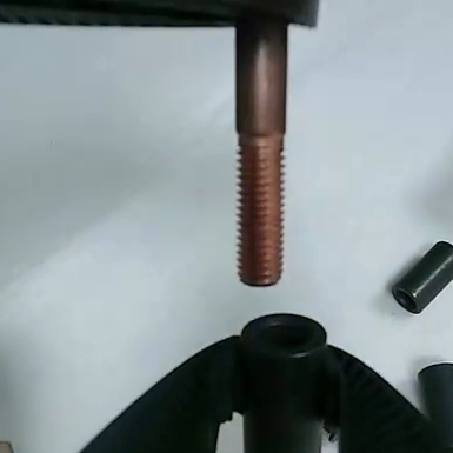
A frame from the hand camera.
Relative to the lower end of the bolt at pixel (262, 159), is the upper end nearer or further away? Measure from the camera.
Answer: nearer
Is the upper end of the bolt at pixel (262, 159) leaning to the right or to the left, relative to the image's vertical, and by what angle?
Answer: right by 1 degree
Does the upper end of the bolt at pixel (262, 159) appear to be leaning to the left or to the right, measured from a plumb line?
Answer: right
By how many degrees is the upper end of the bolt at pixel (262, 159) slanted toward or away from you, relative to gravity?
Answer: away by 36 degrees
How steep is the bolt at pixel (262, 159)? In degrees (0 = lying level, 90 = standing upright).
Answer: 52 degrees
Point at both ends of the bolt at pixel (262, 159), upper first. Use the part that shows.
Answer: (263, 17) and (260, 285)
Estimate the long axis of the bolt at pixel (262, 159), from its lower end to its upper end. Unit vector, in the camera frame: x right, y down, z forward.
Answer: (0.00, -0.97, -0.25)
